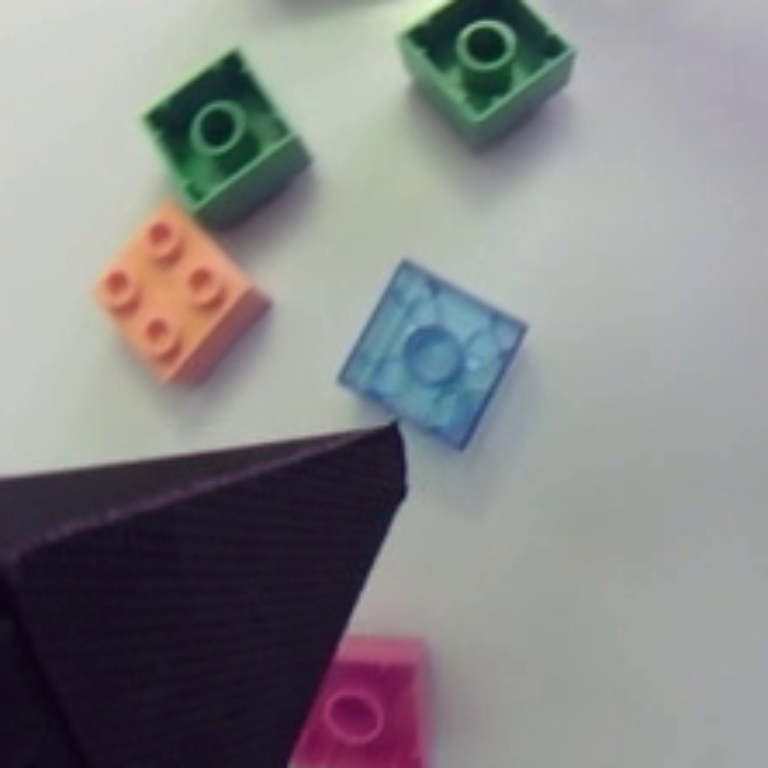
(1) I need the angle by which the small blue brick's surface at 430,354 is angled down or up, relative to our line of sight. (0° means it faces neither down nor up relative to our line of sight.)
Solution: 4 degrees up
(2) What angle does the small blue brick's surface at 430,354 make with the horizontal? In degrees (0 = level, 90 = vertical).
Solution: 3 degrees
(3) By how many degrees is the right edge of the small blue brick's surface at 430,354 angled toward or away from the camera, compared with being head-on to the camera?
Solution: 7 degrees toward
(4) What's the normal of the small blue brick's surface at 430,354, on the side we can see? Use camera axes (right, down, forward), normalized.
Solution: [-0.19, -0.03, -0.98]
